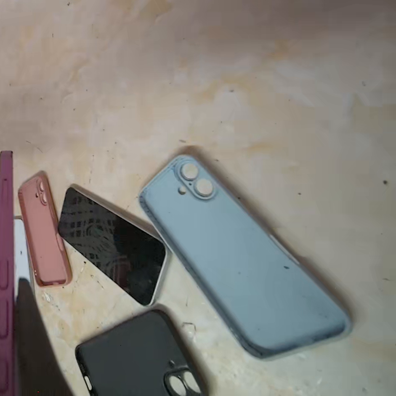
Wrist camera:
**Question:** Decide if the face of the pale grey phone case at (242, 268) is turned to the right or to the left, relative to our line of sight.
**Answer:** Left

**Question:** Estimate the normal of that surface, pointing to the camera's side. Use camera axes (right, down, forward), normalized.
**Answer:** x=-0.40, y=0.07, z=-0.91

